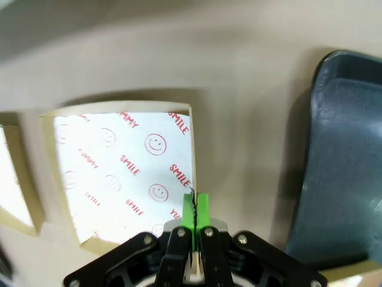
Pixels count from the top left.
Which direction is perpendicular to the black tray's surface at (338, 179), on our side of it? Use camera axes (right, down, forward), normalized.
[-0.11, 0.29, -0.95]
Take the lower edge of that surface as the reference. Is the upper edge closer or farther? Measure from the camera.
Closer.
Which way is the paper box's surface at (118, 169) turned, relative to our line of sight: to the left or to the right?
Left.
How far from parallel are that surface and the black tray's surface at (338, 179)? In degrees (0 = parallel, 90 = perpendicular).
1°.
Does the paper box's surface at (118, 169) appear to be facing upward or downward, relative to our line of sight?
Down.
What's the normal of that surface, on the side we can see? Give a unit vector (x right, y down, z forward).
[-0.13, 0.30, -0.94]
